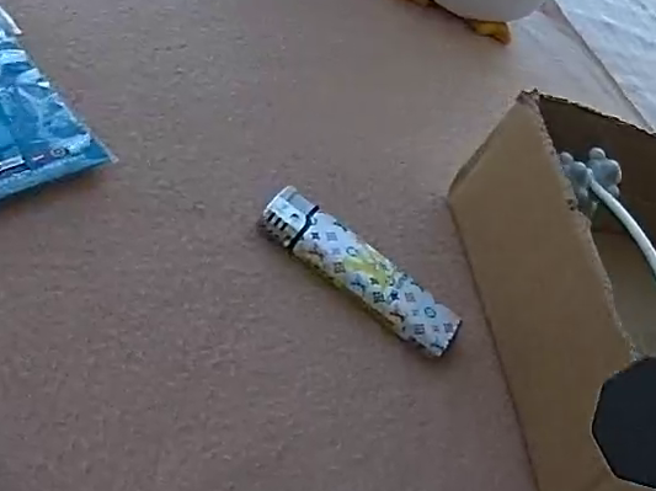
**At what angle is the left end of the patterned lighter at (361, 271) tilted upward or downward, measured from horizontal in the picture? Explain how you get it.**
Ends: left (269, 202); right (453, 342)
Result: Up by 37 deg

